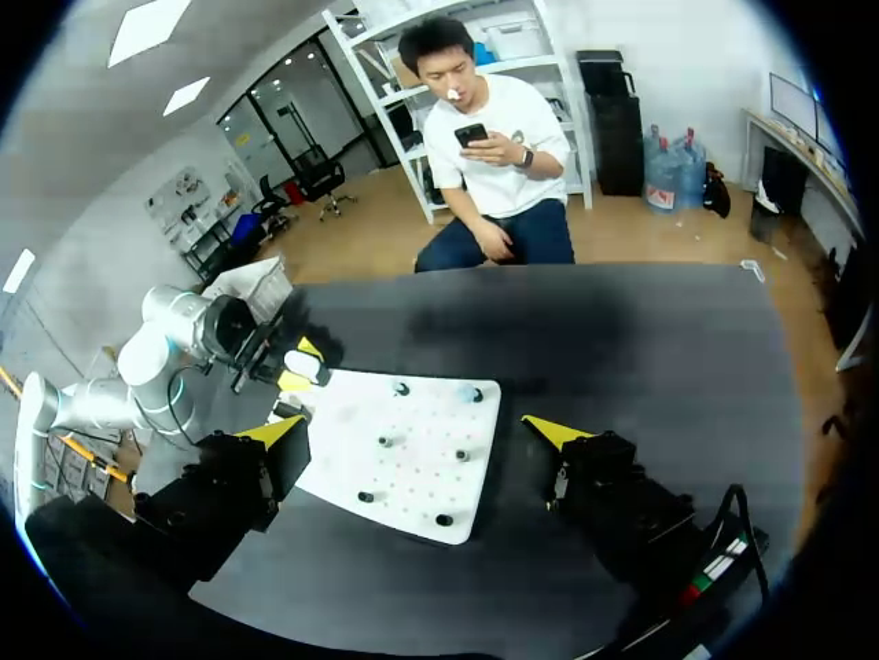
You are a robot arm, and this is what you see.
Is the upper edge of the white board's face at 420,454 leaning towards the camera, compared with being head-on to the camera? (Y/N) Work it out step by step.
Normal (right, down, forward): x=-0.33, y=-0.61, z=-0.72
Result: N
